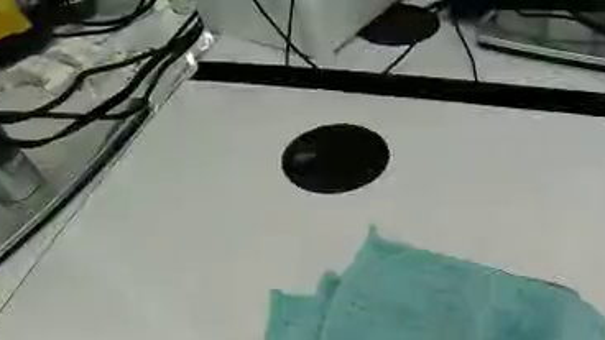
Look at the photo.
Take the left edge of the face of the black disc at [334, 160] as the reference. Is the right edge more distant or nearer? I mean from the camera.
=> Nearer
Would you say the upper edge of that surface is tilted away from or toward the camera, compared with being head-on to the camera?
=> Away from the camera
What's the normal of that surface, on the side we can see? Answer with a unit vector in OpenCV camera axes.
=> (-0.23, -0.80, -0.55)
